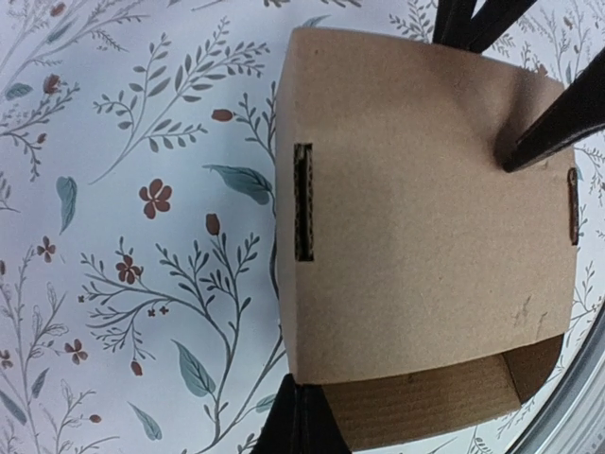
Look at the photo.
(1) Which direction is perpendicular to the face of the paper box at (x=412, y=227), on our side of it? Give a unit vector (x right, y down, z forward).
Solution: [0.15, 0.02, -0.99]
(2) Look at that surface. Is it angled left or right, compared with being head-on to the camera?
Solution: Right.
